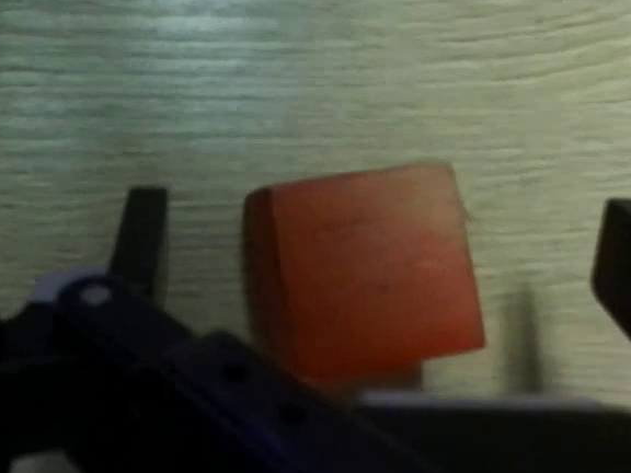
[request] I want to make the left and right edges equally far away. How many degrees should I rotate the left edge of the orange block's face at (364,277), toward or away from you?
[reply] turn it away from me by 13°
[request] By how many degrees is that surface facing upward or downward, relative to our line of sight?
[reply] down by 2°
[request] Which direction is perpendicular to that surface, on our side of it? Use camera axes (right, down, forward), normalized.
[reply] (0.17, -0.01, -0.99)
